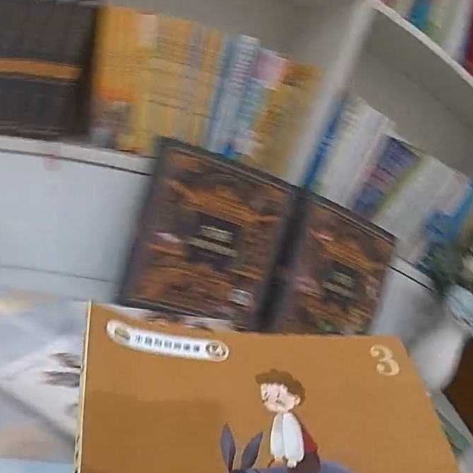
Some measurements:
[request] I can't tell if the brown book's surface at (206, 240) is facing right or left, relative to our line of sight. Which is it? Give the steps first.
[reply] Normal (right, down, forward): (0.38, 0.09, -0.92)
Result: right
